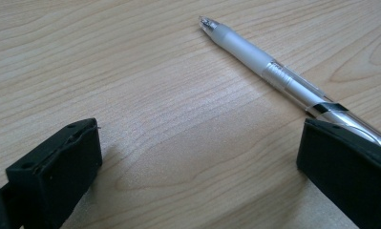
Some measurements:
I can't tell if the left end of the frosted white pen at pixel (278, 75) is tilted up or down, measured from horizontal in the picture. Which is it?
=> Up
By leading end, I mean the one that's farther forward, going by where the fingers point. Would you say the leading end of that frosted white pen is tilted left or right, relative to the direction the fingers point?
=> Left
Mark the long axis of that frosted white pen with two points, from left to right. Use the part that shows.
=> (199, 19) and (379, 145)
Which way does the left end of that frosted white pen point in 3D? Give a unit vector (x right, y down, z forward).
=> [-0.70, -0.65, 0.30]
